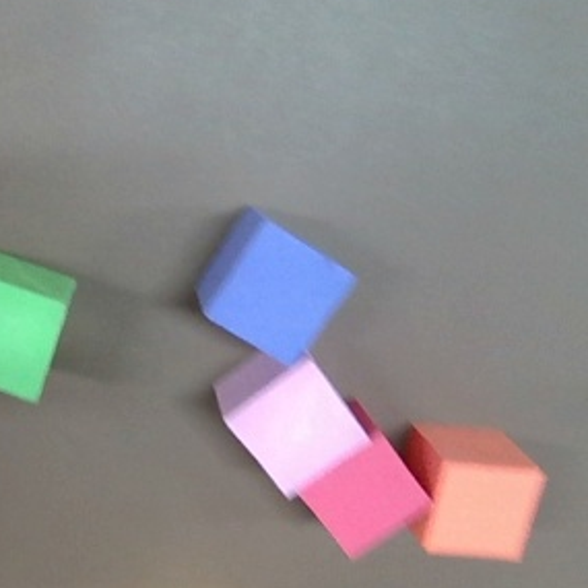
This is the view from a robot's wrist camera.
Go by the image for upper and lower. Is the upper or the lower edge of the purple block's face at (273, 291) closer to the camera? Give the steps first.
Normal (right, down, forward): x=0.13, y=0.31, z=-0.94
Result: Upper.
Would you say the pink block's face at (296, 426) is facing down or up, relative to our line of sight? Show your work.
Normal (right, down, forward): x=0.13, y=0.24, z=-0.96
Result: Down.
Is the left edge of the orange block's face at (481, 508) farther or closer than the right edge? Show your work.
Normal (right, down, forward): x=0.16, y=0.20, z=-0.97
Result: Closer.
